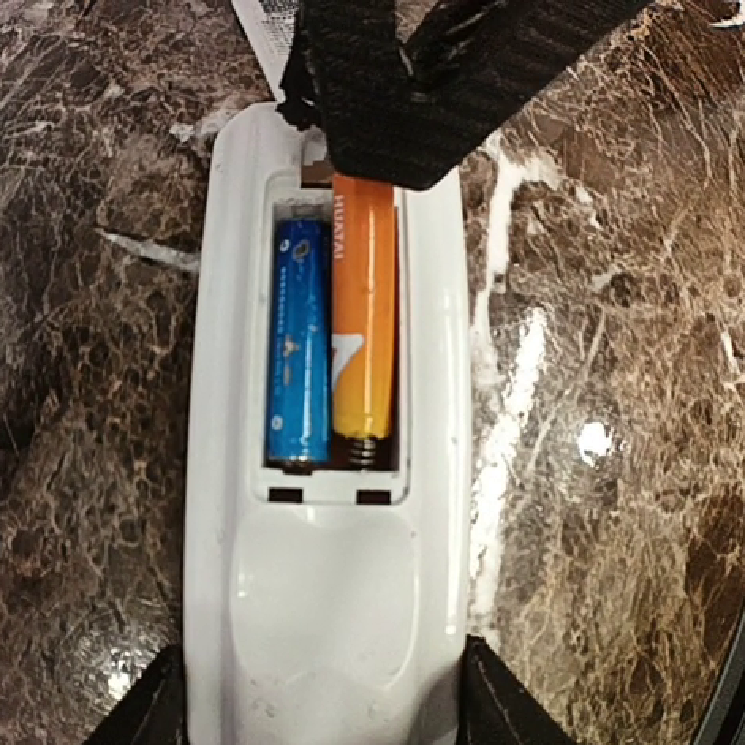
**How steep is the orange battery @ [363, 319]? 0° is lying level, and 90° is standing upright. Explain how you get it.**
Ends: upper [360, 174]; lower [364, 465]
Axis, lower to upper (right, down, forward): x=-0.01, y=-1.00, z=-0.05
Up: x=0.15, y=-0.20, z=-0.97
Result: 14 degrees

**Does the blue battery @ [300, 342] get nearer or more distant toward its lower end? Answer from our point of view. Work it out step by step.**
Ends: lower [298, 463]; upper [302, 220]
Axis, upper to lower (right, down, forward): x=0.01, y=0.98, z=-0.21
Result: Nearer

